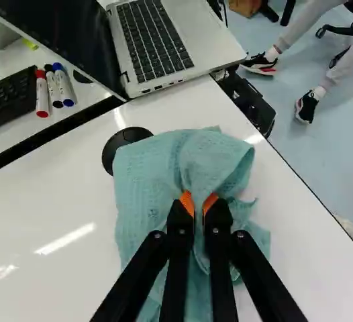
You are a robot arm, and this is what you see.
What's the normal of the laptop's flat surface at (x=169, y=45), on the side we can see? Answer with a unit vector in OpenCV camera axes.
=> x=-0.18, y=-0.39, z=-0.90
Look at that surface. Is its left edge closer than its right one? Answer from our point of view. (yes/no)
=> no
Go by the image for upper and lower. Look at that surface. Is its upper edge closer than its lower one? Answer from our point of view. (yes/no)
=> no
